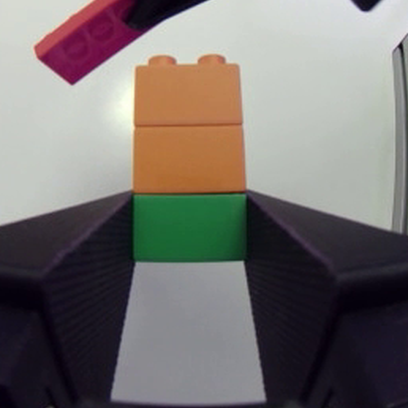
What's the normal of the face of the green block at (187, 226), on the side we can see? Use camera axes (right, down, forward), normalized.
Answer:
x=0.03, y=0.04, z=-1.00
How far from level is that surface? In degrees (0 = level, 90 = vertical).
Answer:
22°.
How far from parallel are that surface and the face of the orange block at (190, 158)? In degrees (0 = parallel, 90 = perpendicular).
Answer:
3°.
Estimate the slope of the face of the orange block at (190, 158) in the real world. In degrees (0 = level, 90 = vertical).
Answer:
20°.
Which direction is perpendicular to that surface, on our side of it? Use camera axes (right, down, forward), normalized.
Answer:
x=0.03, y=-0.01, z=-1.00
